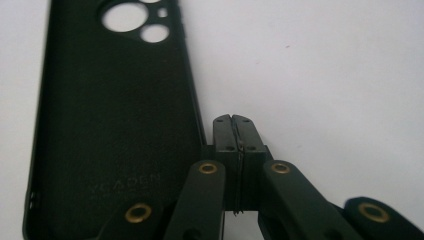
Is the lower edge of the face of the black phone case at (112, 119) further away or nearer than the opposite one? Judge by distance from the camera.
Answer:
Nearer
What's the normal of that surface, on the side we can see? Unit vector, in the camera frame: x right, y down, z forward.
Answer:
[0.06, -0.40, -0.92]
